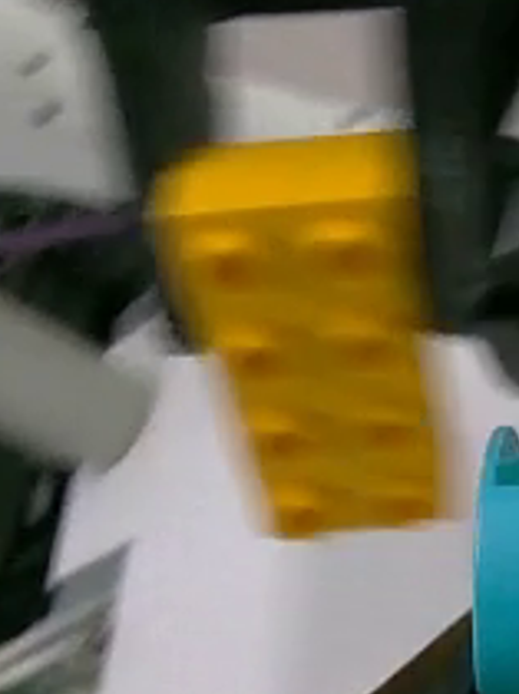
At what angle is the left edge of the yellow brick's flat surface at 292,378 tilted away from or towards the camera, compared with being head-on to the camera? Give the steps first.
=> Normal (right, down, forward): (-0.16, 0.54, -0.83)
Result: 10° away from the camera
